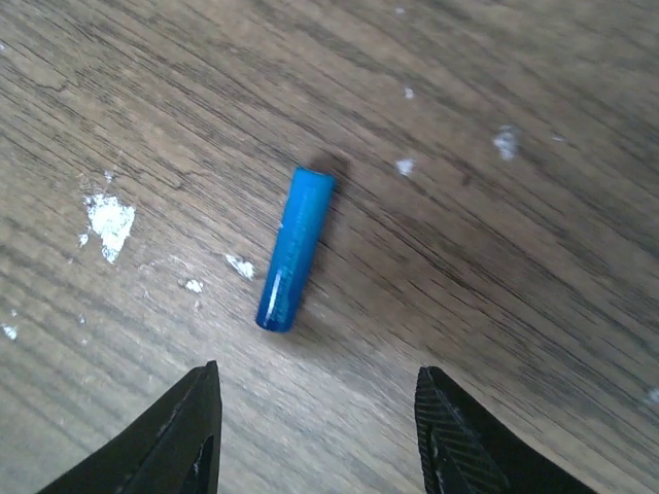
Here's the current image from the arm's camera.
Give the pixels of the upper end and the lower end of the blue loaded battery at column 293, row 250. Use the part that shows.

column 315, row 170 and column 272, row 331

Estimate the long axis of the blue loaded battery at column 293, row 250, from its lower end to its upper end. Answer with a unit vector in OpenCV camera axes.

(0.27, -0.93, -0.23)

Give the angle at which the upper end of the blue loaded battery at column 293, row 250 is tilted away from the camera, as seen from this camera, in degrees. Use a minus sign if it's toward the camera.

-16

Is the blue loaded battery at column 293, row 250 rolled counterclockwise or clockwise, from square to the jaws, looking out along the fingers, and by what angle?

16° clockwise

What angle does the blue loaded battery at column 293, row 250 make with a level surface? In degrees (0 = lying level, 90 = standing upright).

1°

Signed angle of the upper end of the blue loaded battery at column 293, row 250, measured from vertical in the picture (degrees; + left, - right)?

-15

